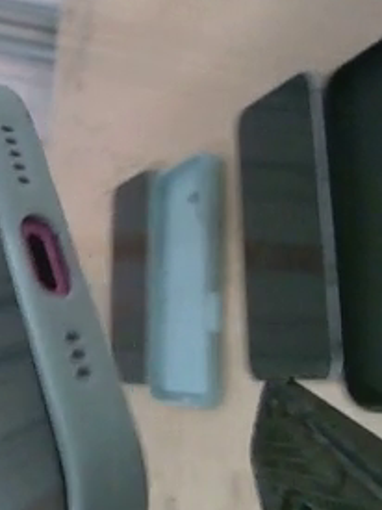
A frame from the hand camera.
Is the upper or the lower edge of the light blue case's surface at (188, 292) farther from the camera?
the upper edge
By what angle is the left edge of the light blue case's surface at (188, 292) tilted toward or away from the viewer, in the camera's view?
away from the viewer by 62 degrees
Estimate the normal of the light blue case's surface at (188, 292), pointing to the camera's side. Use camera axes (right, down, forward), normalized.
x=-0.88, y=-0.11, z=-0.47
